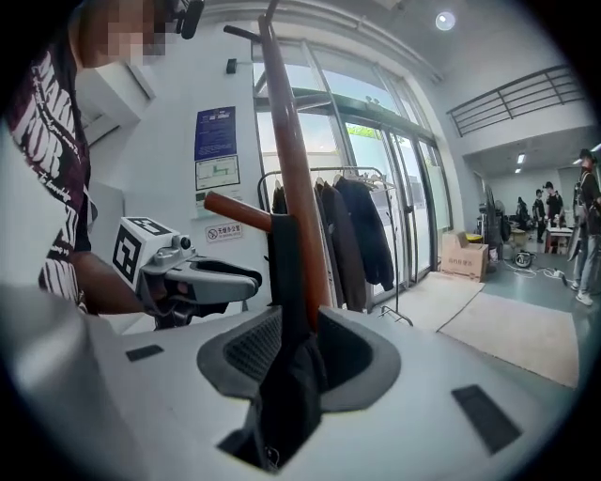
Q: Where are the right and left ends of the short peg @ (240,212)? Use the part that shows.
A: (272,225) and (205,198)
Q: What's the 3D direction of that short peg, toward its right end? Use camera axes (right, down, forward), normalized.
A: [0.82, 0.32, 0.47]
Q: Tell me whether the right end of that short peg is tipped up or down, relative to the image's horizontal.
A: Down
